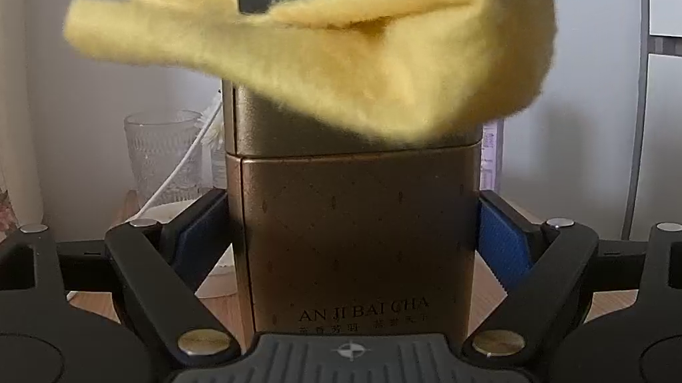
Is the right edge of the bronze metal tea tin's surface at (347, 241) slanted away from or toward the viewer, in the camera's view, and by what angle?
Away by 5 degrees
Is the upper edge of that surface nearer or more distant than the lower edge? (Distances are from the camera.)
Nearer
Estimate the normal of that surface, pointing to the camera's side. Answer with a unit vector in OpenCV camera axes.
x=0.08, y=0.28, z=-0.96
